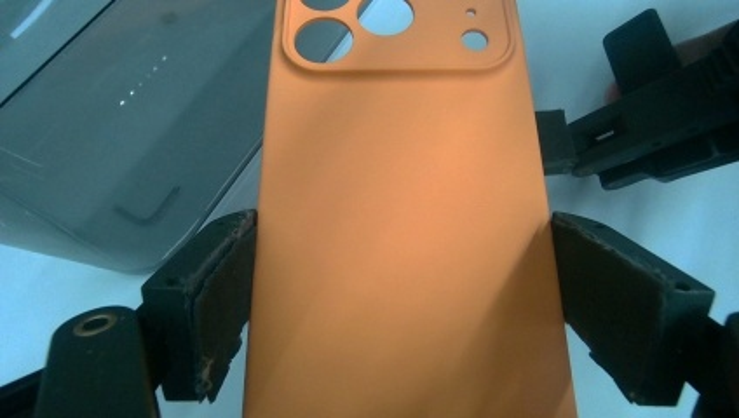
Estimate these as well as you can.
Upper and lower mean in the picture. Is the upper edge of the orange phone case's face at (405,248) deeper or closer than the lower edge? Deeper
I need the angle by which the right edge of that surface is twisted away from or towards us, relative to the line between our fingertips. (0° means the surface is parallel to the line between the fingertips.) 1° away
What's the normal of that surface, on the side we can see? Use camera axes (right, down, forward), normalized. [0.02, -0.24, -0.97]
